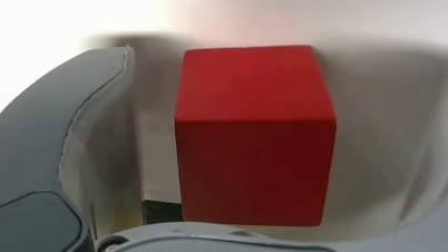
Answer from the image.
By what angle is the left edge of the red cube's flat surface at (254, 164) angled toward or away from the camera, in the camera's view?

toward by 4°

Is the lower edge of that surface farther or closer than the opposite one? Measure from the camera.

farther

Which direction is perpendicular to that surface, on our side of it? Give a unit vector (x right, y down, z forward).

x=0.00, y=0.56, z=-0.83

